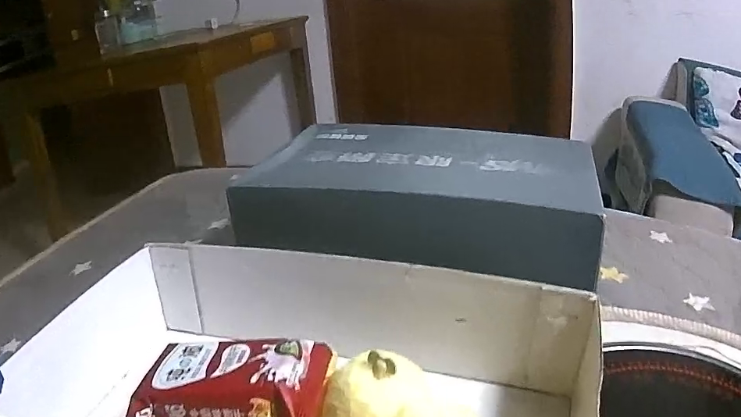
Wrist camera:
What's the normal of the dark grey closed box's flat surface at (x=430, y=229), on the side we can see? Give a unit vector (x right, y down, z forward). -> x=-0.29, y=0.24, z=-0.93
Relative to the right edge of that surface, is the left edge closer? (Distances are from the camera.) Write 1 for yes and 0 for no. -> 0
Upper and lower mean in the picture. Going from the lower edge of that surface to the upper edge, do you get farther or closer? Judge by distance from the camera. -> closer
